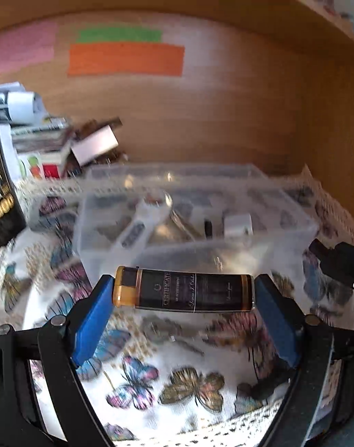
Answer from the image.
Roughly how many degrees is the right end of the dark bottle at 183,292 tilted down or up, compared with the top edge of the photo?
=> down by 3 deg
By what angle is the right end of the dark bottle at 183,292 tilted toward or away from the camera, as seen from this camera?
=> away by 6 deg
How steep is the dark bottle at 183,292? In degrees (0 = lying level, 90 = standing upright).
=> 1 deg
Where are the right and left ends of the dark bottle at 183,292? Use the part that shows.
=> 253,294 and 112,285
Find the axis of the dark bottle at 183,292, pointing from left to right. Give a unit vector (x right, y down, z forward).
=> [0.99, 0.09, 0.05]
